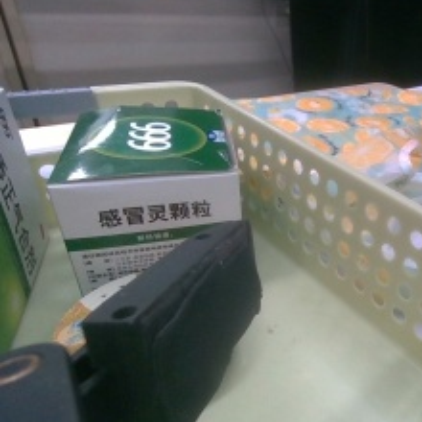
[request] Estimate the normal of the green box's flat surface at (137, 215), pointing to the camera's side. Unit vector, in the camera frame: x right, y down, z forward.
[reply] x=0.09, y=0.51, z=-0.86
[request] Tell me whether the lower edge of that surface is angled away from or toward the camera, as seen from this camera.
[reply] Away.
